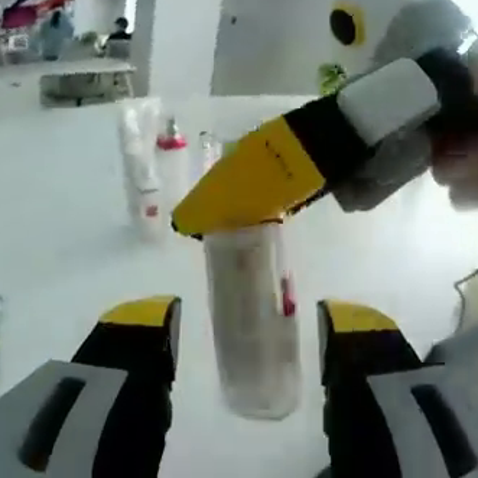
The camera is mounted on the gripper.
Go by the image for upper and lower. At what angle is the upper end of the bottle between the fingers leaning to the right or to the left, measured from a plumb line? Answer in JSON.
{"direction": "left", "degrees": 20}
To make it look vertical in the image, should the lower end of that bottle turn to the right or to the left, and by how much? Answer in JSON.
{"turn": "left", "degrees": 7}
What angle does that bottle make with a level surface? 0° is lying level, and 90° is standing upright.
58°.
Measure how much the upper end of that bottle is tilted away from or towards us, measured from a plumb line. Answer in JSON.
{"direction": "away", "degrees": 28}
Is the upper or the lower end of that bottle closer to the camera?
The upper end.
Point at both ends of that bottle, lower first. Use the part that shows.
268,419 and 244,227
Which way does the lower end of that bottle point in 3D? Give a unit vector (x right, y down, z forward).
(0.11, 0.99, 0.12)
